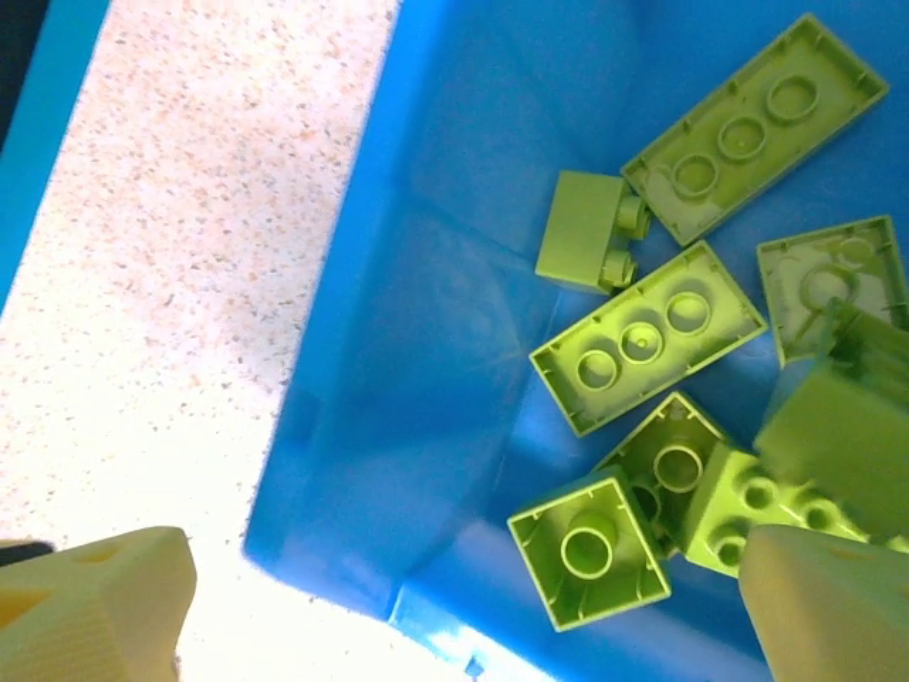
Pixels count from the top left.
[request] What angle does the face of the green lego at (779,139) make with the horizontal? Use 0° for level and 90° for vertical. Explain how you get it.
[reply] Normal (right, down, forward): [-0.39, -0.03, -0.92]
Up: [-0.43, -0.04, -0.90]
Result: 3°.
